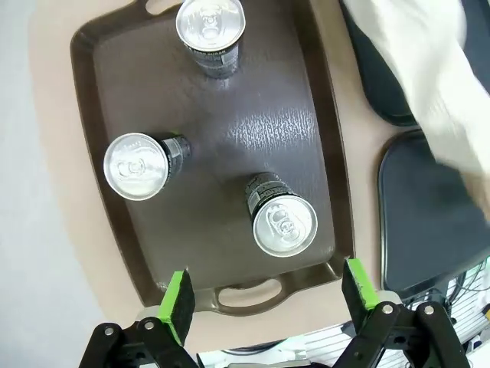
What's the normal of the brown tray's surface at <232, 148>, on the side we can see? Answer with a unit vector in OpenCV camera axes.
(0.05, 0.21, -0.98)
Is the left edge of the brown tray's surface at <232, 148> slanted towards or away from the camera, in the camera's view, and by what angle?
0°
